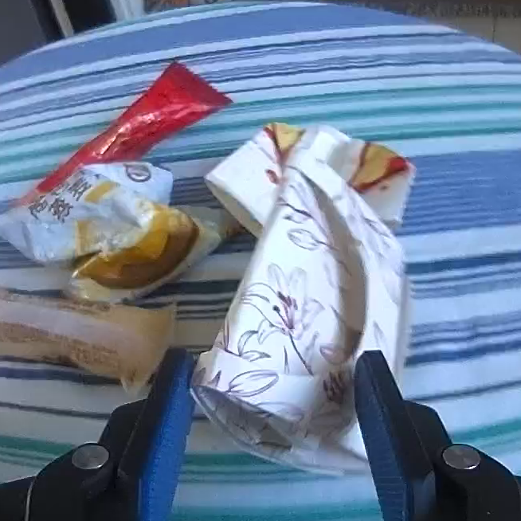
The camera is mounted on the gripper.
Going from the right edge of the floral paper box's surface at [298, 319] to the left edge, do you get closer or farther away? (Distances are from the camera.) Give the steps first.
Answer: Normal (right, down, forward): (0.30, -0.48, -0.82)
Result: Closer
